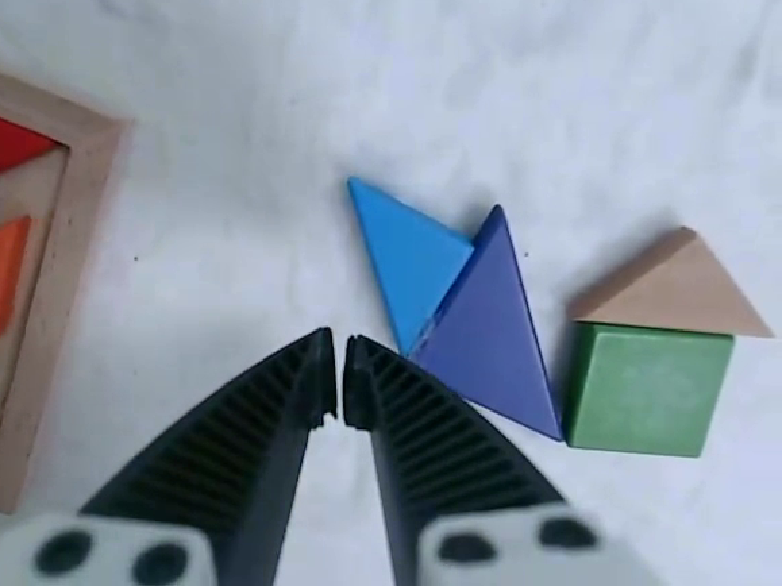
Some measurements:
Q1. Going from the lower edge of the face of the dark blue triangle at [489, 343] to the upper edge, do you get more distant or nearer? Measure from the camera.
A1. Nearer

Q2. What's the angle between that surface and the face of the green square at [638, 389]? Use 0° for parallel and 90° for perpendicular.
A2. 2°

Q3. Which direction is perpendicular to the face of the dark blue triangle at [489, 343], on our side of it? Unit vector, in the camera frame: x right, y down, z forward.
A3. (0.06, 0.35, -0.94)

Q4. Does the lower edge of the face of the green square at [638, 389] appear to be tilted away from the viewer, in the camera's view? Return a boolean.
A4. True

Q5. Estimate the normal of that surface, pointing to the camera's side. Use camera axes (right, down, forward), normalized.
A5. (0.02, 0.34, -0.94)

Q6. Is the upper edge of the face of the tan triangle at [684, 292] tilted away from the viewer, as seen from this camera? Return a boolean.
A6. False

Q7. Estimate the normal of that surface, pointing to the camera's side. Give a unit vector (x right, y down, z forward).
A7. (0.01, 0.33, -0.95)

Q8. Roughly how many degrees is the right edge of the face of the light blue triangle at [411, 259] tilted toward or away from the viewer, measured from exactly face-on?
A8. Away from the viewer by 3°

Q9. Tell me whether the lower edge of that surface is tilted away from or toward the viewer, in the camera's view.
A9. Away from the viewer

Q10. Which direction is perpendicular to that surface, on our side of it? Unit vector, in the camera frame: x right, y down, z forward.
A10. (0.01, 0.35, -0.94)

